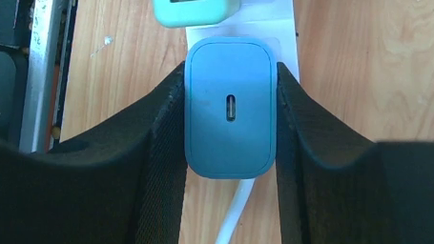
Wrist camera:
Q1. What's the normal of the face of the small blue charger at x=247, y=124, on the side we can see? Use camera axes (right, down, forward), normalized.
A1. x=-0.08, y=0.33, z=-0.94

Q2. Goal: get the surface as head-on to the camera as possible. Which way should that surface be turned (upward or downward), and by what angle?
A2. turn it upward by 19 deg

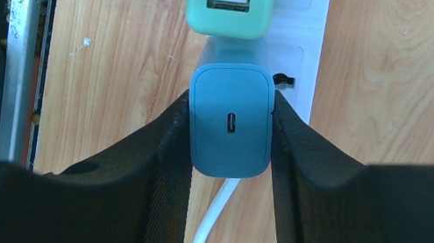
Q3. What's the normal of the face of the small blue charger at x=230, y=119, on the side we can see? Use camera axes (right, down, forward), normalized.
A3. x=-0.08, y=0.40, z=-0.91

